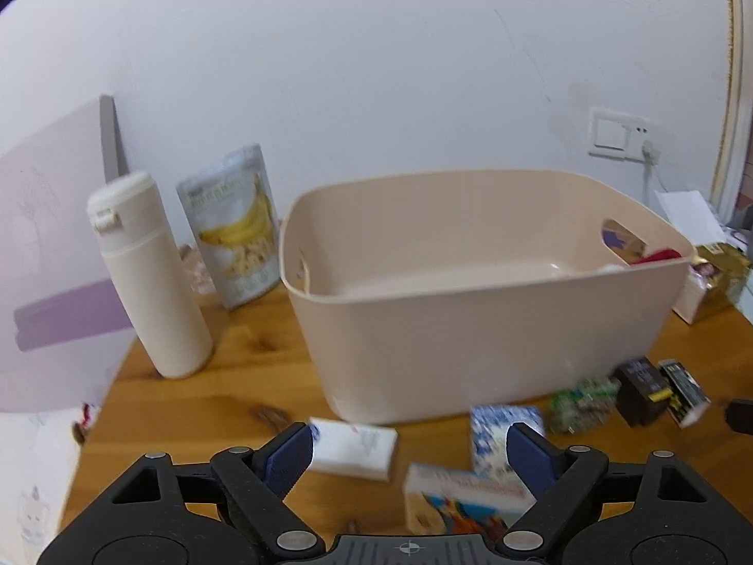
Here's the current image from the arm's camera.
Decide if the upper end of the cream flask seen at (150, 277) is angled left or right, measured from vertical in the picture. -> left
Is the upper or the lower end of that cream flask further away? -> lower
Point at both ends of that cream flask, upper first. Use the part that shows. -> (118, 178) and (192, 373)
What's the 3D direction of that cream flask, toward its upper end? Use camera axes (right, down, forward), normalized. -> [-0.06, -0.84, -0.53]
